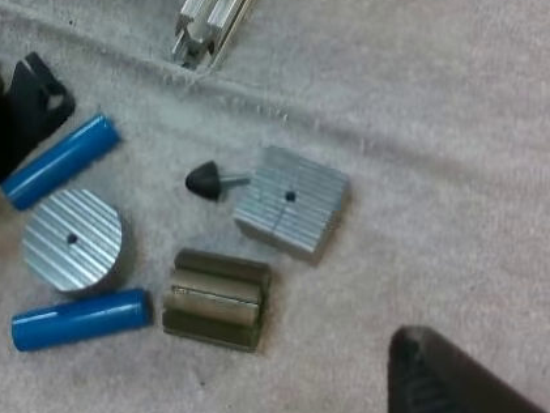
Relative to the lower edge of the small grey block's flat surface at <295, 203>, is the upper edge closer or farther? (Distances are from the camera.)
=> farther
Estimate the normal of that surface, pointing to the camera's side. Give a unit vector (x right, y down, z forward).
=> [-0.05, -0.28, -0.96]
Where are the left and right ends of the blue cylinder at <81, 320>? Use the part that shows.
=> <12, 337> and <149, 304>
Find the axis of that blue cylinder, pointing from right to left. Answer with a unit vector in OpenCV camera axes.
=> [-0.97, 0.25, 0.01]
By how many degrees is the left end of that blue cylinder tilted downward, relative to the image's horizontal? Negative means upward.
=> 14
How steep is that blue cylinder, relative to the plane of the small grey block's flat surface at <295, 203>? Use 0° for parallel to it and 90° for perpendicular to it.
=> 2 deg
